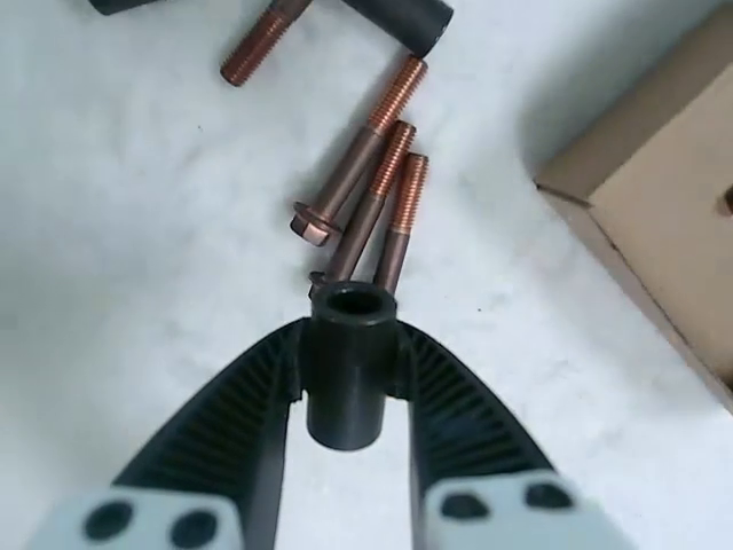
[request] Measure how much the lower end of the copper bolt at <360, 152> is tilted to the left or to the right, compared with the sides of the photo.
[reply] left by 33°
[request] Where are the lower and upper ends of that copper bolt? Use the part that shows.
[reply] <305, 239> and <421, 59>
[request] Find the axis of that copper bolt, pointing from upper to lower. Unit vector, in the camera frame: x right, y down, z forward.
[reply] x=-0.55, y=0.81, z=0.20
